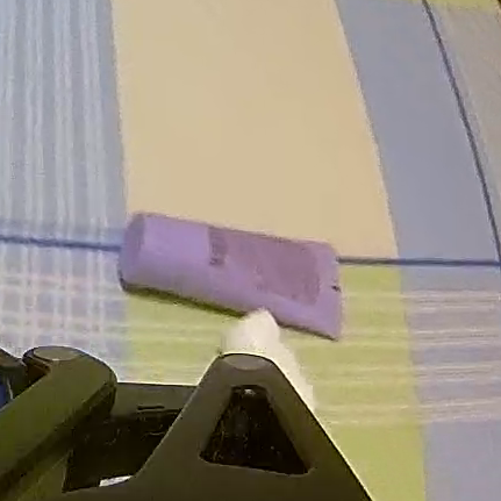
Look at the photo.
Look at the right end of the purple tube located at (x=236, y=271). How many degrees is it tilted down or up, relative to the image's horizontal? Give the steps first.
Ends: right (x=348, y=298); left (x=122, y=243)
Result: down by 14°
